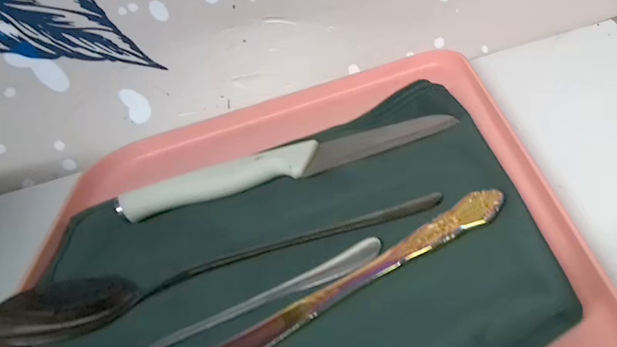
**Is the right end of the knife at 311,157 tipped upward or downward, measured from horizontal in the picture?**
upward

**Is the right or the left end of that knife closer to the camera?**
the right end

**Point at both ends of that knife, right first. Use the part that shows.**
457,119 and 116,206

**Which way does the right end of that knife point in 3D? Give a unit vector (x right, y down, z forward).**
[0.94, -0.24, -0.24]

